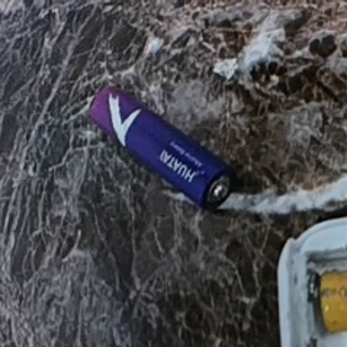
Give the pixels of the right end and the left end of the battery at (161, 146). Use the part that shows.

(227, 196) and (96, 95)

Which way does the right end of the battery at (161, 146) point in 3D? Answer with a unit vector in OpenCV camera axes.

[0.65, 0.50, -0.57]

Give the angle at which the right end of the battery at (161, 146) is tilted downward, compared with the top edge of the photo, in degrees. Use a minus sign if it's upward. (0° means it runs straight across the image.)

37

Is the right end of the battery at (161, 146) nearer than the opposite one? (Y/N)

Y

